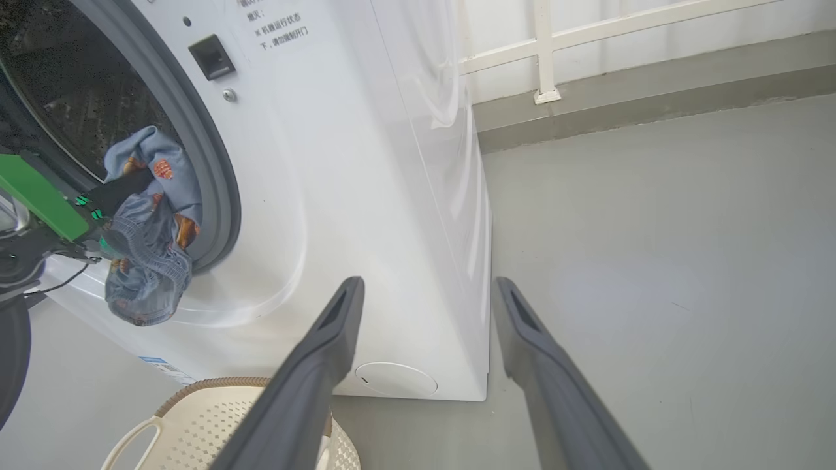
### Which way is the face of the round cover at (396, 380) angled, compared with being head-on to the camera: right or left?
Left.

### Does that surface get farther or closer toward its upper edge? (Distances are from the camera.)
Closer.

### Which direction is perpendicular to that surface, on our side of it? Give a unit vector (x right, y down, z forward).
x=-0.18, y=0.66, z=-0.73

